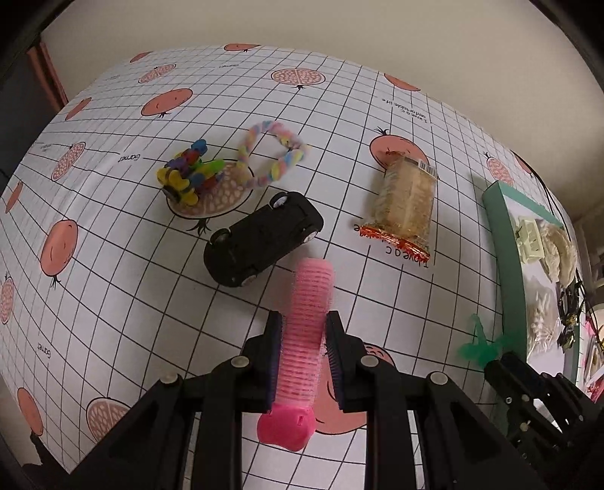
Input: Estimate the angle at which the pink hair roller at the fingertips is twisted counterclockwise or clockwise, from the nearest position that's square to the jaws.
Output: Clockwise by 10 degrees
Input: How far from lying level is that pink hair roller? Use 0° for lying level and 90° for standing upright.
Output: 3 degrees
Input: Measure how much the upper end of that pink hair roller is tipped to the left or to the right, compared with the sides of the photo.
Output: To the right by 8 degrees
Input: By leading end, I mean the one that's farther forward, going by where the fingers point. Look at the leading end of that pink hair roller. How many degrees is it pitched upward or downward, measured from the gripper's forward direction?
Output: Upward by 52 degrees
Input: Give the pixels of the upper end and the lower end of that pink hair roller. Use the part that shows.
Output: <313, 257> and <285, 450>
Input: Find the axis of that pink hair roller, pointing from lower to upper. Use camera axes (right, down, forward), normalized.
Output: (0.14, -0.89, 0.44)
